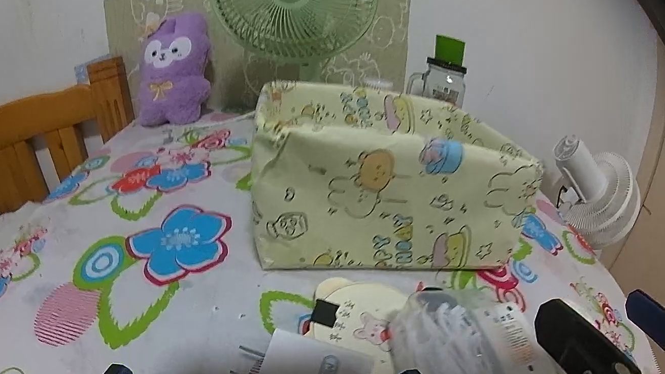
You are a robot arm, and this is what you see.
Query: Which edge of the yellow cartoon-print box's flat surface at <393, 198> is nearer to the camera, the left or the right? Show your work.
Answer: Normal (right, down, forward): [0.14, 0.51, -0.85]
Result: Left
